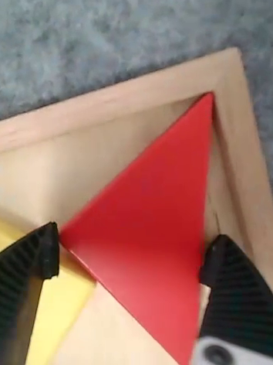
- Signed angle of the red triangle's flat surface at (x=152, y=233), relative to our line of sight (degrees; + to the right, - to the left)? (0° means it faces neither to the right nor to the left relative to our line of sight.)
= 5
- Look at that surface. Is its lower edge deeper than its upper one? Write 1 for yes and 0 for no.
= 1
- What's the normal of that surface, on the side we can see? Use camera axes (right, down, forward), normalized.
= [0.05, 0.14, -0.99]
